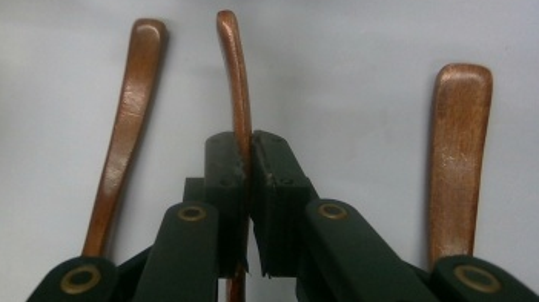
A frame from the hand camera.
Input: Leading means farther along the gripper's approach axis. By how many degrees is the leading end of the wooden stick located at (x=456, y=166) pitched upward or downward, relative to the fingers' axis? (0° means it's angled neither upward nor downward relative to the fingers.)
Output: 68 degrees up.
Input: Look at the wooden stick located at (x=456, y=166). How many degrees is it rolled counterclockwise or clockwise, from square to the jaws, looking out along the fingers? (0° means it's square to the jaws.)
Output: 8 degrees CW.
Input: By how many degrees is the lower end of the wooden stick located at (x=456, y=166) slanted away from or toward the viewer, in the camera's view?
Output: 4 degrees toward.
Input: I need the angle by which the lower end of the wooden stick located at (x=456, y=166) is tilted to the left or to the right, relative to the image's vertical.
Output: 4 degrees left.
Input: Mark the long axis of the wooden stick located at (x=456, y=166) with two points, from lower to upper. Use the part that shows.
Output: (x=449, y=270) and (x=463, y=64)
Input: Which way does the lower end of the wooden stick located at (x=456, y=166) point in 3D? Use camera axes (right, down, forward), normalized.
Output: x=-0.12, y=0.99, z=-0.06
